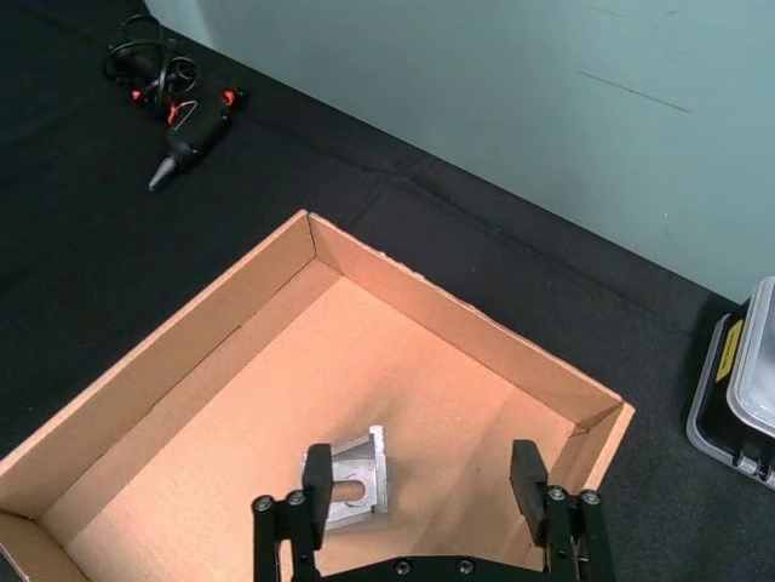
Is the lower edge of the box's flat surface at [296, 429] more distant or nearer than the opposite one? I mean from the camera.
nearer
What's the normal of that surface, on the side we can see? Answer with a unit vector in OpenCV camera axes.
x=0.01, y=-0.58, z=-0.82
